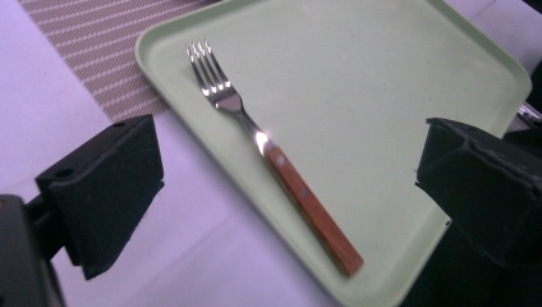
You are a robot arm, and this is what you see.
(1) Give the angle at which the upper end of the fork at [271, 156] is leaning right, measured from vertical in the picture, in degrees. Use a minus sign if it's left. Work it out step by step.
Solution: Ends: upper [186, 44]; lower [358, 270]
Result: -37
